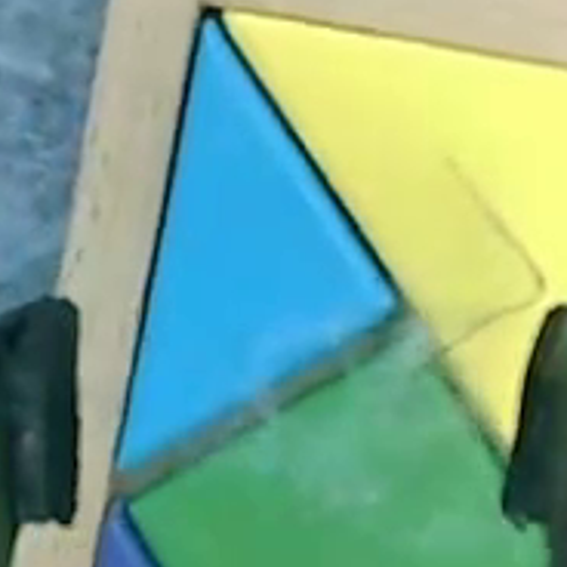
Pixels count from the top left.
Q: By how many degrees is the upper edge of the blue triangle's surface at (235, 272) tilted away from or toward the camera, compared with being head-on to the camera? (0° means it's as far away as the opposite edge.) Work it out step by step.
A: Normal (right, down, forward): (-0.18, 0.12, -0.98)
Result: 7° toward
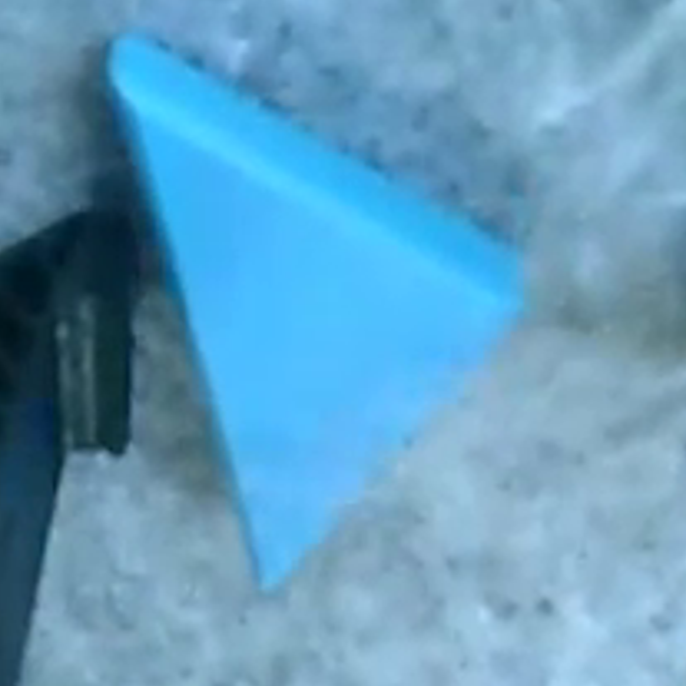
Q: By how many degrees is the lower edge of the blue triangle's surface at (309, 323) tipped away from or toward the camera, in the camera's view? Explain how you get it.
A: Normal (right, down, forward): (0.05, 0.58, -0.81)
Result: 35° away
